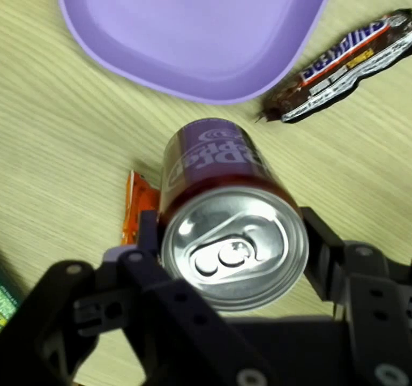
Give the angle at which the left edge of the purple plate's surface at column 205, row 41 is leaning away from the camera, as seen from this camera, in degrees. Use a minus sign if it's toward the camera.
-9
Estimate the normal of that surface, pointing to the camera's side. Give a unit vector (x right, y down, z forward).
(0.15, 0.35, -0.92)
